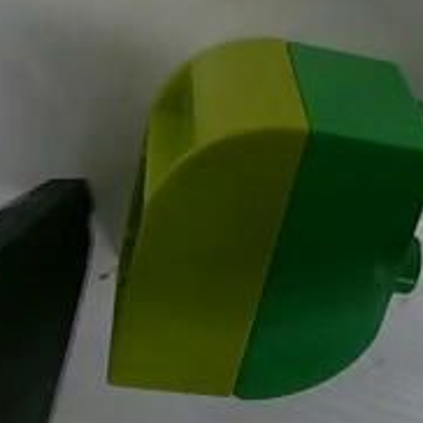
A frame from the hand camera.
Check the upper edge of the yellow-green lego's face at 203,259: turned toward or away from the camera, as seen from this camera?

Toward the camera.

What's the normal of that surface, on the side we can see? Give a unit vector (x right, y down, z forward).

x=0.02, y=0.51, z=-0.86

